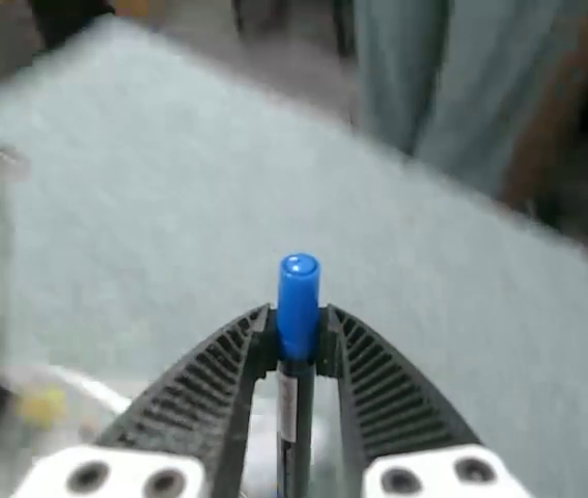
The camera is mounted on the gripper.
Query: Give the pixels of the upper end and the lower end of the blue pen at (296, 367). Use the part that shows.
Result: (299, 253) and (293, 497)
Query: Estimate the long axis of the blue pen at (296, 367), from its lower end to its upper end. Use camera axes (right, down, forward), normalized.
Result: [0.01, -0.88, -0.48]
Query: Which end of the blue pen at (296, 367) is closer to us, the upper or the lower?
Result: upper
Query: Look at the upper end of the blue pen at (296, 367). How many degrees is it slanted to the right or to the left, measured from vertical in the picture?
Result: right by 1°
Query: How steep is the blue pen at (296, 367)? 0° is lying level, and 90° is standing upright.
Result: 60°
